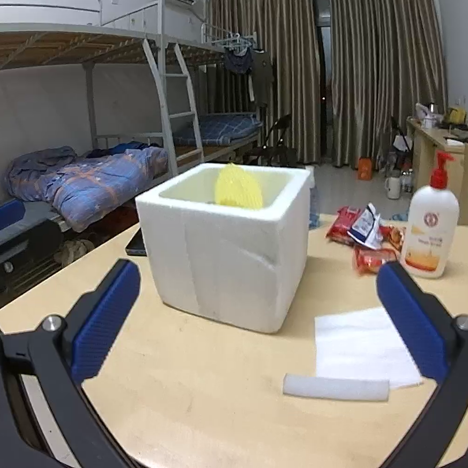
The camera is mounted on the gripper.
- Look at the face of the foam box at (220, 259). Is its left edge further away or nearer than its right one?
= Further away.
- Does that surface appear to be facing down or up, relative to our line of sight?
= Down.
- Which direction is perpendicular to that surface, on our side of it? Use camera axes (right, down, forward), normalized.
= x=-0.40, y=0.45, z=-0.80
